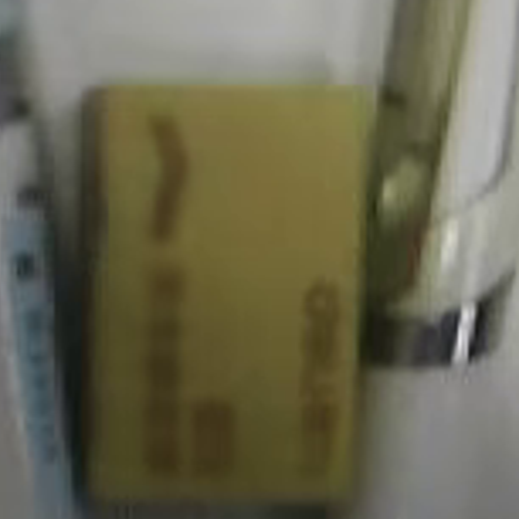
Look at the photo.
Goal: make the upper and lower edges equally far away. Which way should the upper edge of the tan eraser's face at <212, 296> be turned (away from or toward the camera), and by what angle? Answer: turn it 2° toward the camera
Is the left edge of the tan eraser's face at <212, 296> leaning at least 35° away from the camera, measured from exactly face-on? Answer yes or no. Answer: no
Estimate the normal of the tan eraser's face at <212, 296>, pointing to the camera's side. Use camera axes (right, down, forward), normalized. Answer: x=0.26, y=-0.05, z=-0.96
